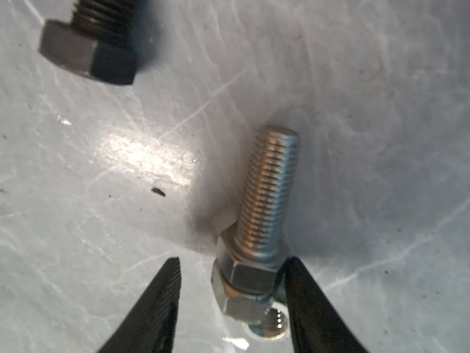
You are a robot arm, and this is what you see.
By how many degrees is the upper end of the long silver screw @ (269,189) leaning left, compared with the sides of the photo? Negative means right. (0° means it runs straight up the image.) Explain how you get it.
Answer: Ends: upper (284,127); lower (252,257)
Result: -14
